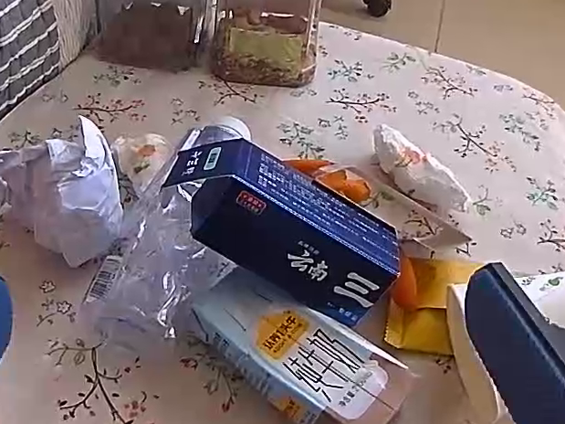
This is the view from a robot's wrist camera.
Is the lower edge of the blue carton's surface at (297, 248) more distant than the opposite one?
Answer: Yes
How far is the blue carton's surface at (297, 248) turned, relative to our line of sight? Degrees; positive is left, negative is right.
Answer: -4
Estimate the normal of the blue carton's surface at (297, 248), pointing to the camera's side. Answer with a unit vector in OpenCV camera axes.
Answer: x=0.05, y=0.35, z=-0.94
